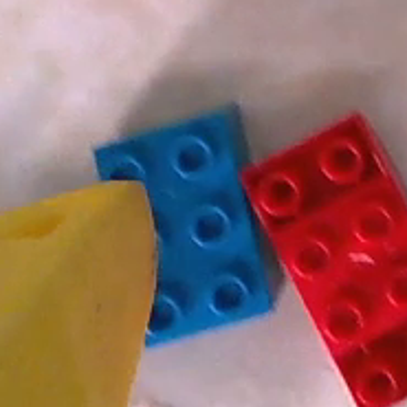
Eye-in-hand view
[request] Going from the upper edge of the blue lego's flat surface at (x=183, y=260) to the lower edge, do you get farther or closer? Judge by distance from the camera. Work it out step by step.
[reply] Normal (right, down, forward): [-0.16, 0.18, -0.97]
Result: farther
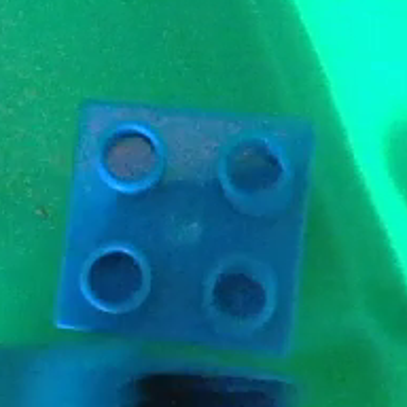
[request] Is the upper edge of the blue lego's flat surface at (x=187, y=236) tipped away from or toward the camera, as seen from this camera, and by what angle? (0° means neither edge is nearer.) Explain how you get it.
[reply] Normal (right, down, forward): [0.06, 0.03, -1.00]
Result: 4 degrees toward
